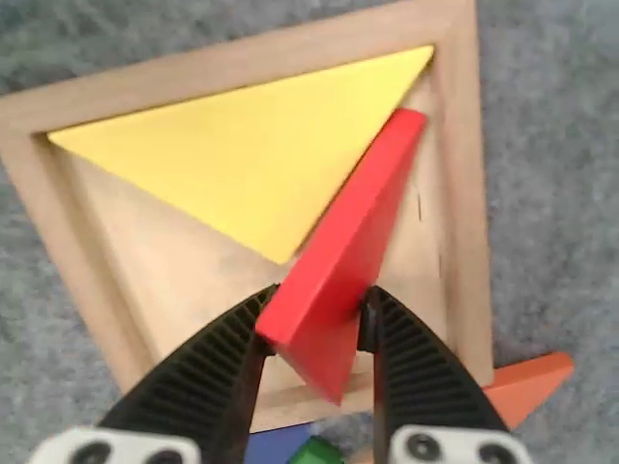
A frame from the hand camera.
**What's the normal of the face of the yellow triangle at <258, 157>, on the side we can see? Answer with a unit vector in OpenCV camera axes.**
(0.09, 0.35, -0.93)

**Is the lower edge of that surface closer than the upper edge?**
no

